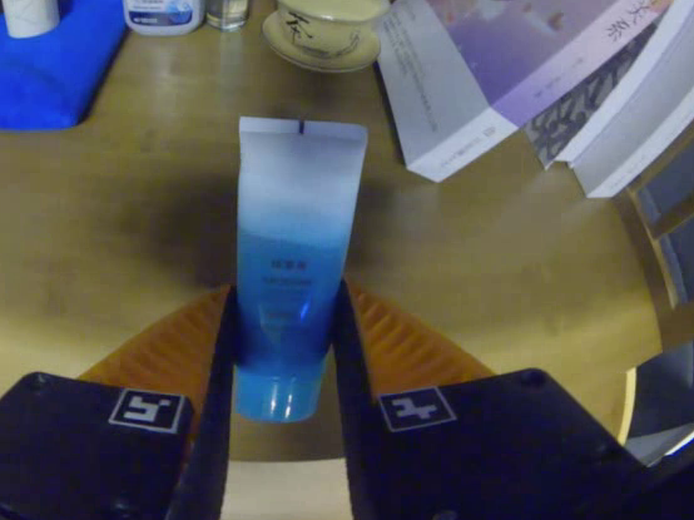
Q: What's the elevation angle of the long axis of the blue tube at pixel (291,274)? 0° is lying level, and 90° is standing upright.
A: 40 degrees.
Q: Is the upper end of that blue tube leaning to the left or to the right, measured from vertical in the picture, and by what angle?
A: 7 degrees right.
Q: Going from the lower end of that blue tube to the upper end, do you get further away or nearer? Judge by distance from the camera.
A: Nearer.
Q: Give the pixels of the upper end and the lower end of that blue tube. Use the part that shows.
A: (309,120) and (272,423)
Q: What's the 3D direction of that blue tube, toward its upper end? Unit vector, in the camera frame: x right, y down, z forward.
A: [0.12, -0.94, -0.33]
